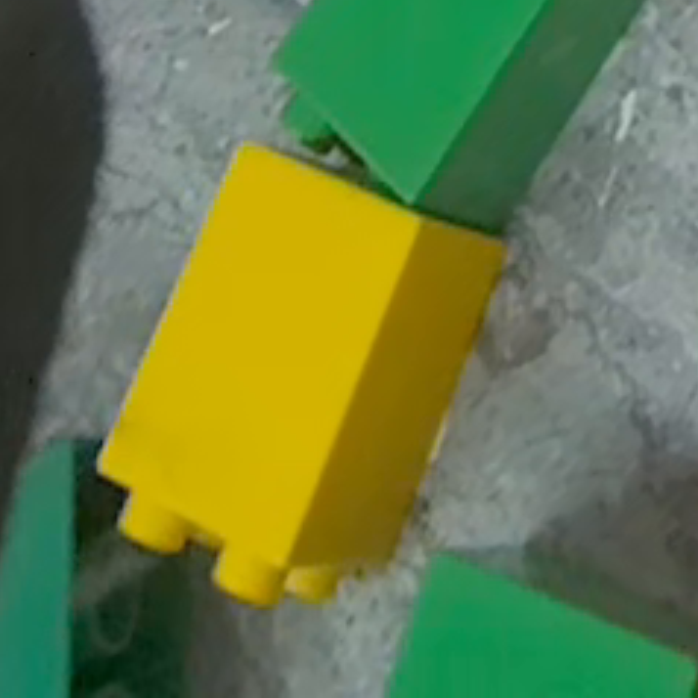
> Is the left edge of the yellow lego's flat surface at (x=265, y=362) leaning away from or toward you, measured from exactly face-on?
Away
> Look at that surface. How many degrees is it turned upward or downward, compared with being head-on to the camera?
6 deg up
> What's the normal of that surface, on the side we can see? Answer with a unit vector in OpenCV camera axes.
(-0.44, -0.09, -0.90)
